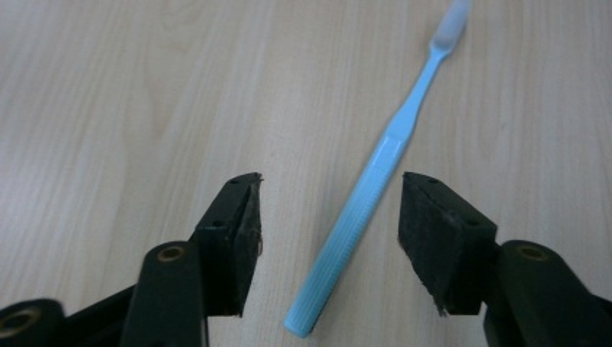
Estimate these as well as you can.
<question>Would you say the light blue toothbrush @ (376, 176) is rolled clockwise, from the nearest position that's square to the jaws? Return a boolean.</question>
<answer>True</answer>
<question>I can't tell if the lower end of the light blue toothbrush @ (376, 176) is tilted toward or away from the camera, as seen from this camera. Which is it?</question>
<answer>Toward the camera</answer>
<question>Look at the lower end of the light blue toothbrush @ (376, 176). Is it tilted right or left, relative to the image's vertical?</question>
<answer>Left</answer>
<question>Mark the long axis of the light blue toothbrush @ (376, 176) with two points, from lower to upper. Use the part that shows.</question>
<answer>(293, 334) and (467, 0)</answer>
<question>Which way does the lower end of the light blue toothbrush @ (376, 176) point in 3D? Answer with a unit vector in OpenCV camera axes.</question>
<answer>[-0.49, 0.85, -0.18]</answer>
